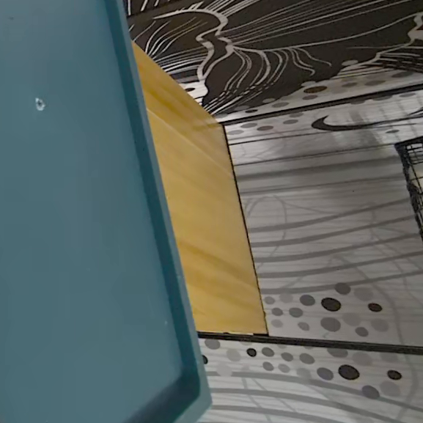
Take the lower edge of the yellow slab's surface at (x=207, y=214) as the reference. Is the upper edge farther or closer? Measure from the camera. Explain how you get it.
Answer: Normal (right, down, forward): [0.97, -0.15, -0.21]
Result: farther
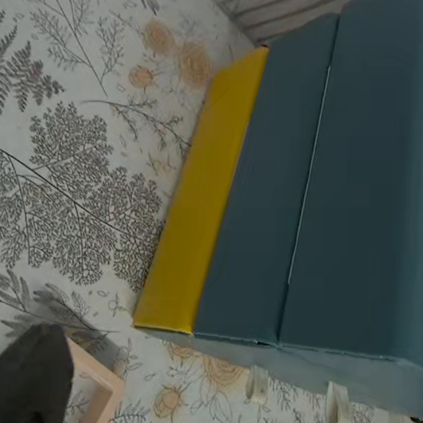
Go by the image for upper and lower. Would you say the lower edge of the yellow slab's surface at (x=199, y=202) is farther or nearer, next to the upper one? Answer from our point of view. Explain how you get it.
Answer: Normal (right, down, forward): [-0.78, -0.40, -0.49]
Result: nearer
